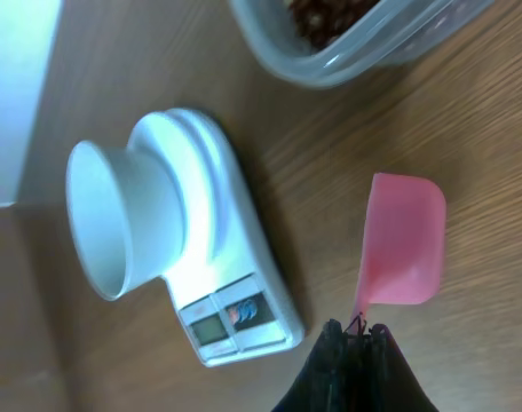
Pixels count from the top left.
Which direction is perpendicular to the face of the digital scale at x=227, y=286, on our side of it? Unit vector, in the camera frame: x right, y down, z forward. x=-0.75, y=0.26, z=-0.61
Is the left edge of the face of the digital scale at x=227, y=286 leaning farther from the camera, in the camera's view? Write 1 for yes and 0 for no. 1
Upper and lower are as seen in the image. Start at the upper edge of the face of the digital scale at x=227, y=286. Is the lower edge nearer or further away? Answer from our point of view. Further away
